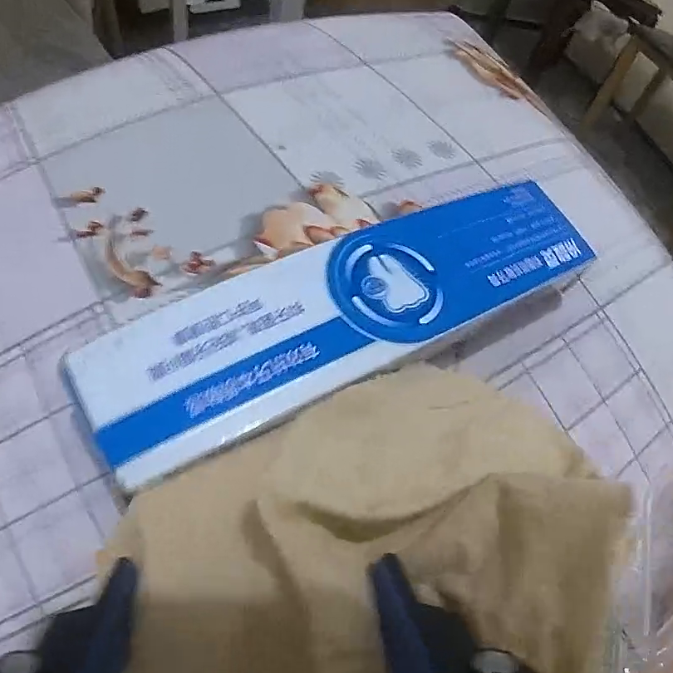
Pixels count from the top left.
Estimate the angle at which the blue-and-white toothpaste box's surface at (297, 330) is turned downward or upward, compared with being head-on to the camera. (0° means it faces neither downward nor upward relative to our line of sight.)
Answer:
29° upward
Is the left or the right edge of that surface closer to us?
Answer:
The left edge
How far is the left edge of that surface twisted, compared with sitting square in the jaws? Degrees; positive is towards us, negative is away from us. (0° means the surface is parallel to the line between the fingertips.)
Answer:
3
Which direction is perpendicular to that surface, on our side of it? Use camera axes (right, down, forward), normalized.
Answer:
[0.21, -0.46, -0.86]
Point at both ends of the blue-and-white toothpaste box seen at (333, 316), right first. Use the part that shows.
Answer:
(581, 216) and (88, 433)
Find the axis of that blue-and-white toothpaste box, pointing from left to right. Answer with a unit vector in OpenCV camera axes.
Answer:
[0.83, -0.39, 0.41]
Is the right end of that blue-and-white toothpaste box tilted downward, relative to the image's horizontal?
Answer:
No
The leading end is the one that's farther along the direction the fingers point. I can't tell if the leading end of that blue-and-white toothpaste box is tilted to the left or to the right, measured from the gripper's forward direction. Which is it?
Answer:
To the right
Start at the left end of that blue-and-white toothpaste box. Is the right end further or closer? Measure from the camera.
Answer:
Further
